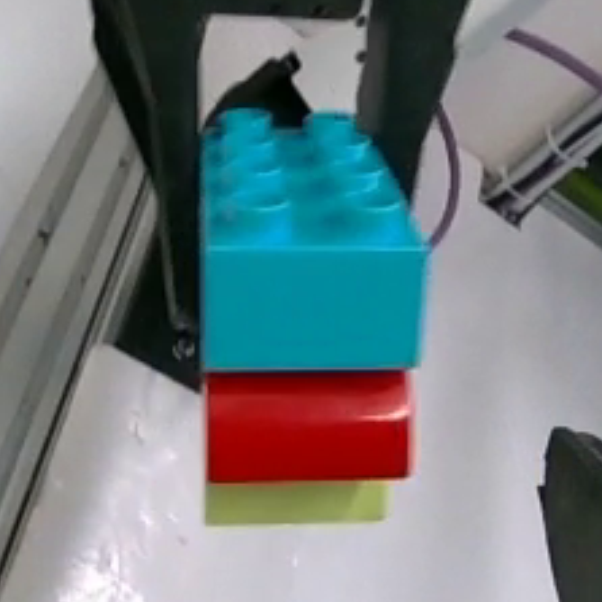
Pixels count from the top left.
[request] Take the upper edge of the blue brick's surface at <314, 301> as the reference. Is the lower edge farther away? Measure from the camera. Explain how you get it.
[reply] Normal (right, down, forward): (0.07, 0.36, -0.93)
Result: Yes.
